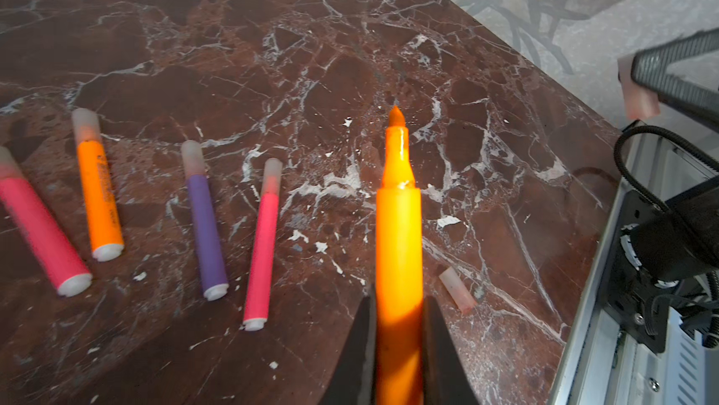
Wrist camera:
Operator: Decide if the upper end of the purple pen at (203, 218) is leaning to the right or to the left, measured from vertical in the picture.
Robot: Left
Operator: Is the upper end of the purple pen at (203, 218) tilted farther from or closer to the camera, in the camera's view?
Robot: Farther
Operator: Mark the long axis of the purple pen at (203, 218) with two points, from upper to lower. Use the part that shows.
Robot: (190, 140) and (216, 299)
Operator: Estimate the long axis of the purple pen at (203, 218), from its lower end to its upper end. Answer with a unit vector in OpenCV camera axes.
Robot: x=-0.40, y=-0.84, z=0.36
